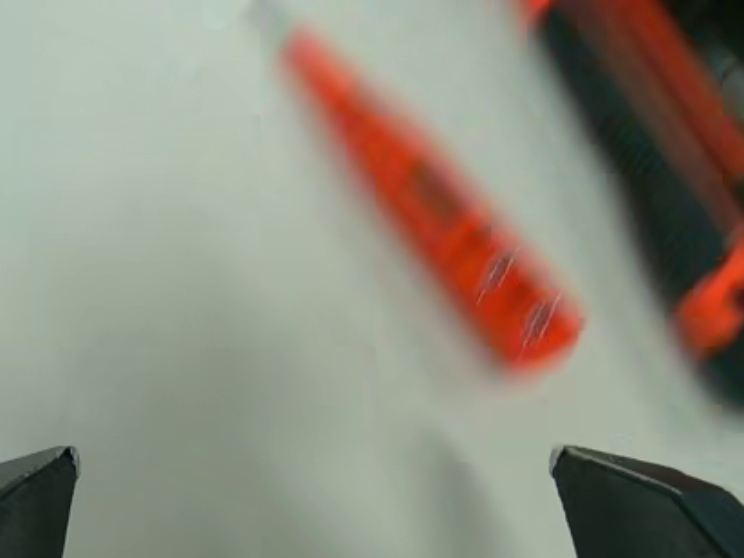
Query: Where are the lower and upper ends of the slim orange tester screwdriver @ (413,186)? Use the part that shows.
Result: (554,361) and (261,0)
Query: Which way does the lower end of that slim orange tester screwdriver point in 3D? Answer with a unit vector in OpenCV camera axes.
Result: (0.53, 0.72, -0.44)
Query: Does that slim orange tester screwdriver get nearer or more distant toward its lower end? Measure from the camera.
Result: nearer
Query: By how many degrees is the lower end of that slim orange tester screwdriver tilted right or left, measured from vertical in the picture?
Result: 39 degrees right
